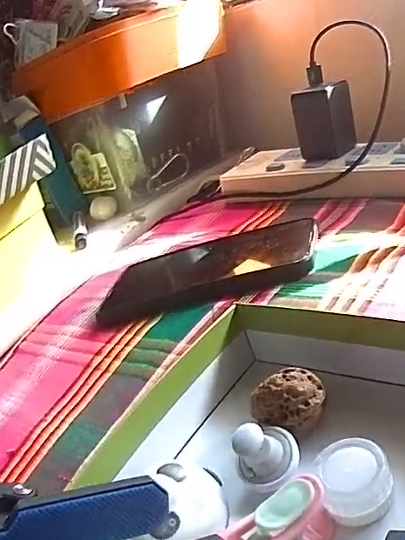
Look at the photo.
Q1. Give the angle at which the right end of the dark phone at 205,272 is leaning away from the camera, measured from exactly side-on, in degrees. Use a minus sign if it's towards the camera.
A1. -22

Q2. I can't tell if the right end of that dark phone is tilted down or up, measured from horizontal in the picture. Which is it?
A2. Up.

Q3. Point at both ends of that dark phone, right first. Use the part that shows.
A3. 320,246 and 92,305

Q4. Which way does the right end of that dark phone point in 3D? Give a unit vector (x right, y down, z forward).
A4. [0.91, -0.20, -0.35]

